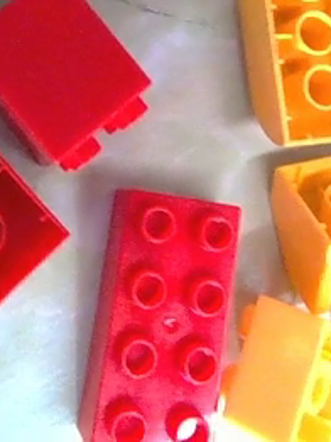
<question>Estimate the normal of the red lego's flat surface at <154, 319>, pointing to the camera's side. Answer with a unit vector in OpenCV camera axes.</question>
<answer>(0.27, 0.07, -0.96)</answer>
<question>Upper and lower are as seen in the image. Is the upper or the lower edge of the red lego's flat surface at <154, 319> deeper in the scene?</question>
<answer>lower</answer>
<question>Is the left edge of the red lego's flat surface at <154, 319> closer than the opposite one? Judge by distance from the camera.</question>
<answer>yes</answer>
